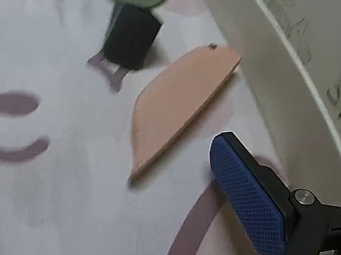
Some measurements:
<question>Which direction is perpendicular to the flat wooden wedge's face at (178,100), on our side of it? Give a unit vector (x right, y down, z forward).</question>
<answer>[0.26, -0.43, -0.87]</answer>
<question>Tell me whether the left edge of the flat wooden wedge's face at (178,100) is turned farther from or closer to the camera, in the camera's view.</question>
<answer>Closer</answer>
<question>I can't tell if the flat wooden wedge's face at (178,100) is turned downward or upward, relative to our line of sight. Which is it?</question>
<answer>Up</answer>
